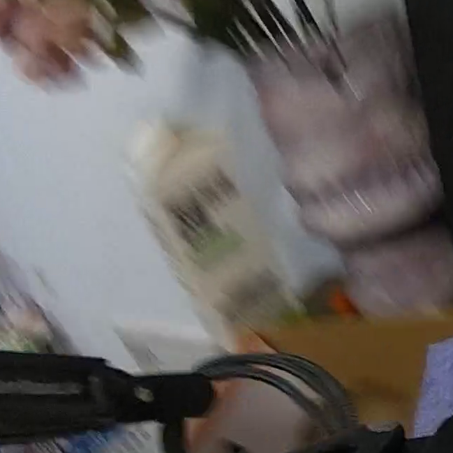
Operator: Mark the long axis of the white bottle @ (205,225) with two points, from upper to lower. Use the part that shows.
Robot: (158,114) and (261,331)
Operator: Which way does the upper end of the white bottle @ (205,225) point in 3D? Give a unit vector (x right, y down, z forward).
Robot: [-0.44, -0.85, -0.27]
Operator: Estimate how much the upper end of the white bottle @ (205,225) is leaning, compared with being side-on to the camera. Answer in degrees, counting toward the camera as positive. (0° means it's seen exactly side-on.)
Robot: 15
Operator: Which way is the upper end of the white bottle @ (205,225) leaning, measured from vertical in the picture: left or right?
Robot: left
